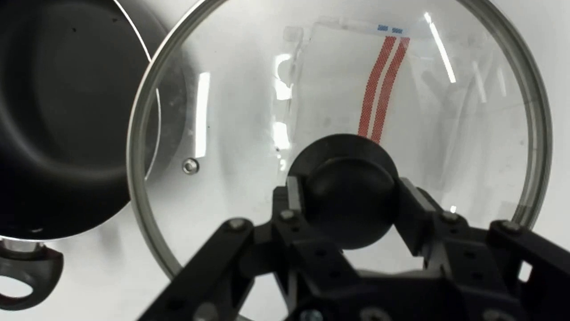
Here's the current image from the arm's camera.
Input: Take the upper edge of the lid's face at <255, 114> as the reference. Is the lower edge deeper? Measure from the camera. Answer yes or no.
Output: yes
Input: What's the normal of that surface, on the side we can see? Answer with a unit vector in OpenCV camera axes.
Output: x=-0.06, y=0.29, z=-0.96
